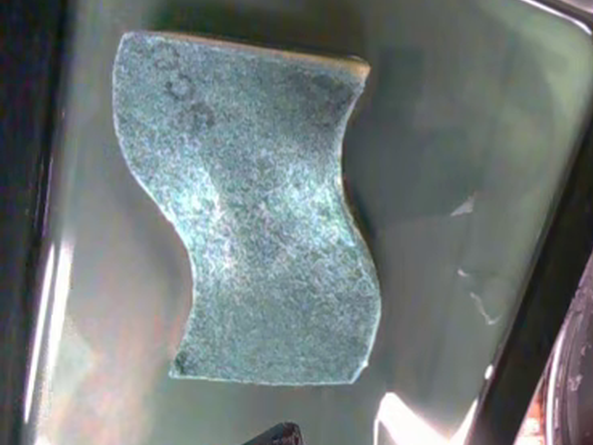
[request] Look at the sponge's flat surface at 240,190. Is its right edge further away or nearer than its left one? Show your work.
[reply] Normal (right, down, forward): x=-0.11, y=0.27, z=-0.96
Result: Nearer
